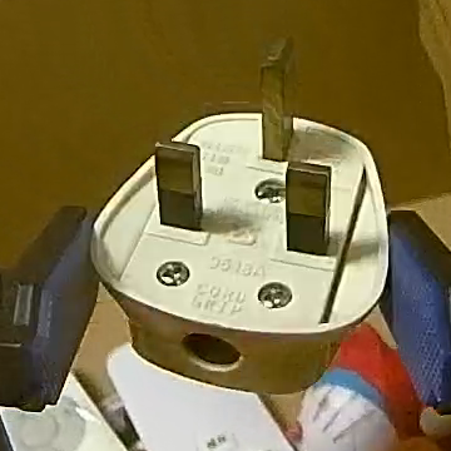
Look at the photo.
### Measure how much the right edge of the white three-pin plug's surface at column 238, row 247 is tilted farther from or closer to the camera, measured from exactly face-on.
Closer by 1 degree.

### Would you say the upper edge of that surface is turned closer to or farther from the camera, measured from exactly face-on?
Farther.

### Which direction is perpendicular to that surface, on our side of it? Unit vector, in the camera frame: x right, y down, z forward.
x=-0.03, y=-0.62, z=-0.78

